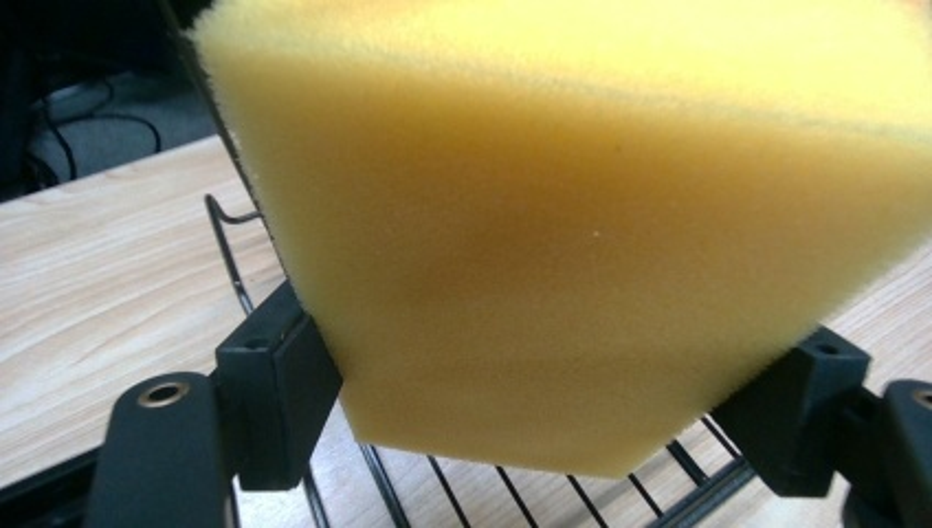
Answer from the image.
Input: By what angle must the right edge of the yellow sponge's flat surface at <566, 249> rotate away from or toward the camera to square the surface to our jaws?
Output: turn it away from the camera by 8 degrees
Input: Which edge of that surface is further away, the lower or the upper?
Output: lower
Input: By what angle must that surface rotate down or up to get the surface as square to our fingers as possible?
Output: turn it up by 34 degrees
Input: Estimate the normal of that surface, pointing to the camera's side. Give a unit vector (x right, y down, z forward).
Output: x=-0.14, y=0.78, z=-0.61
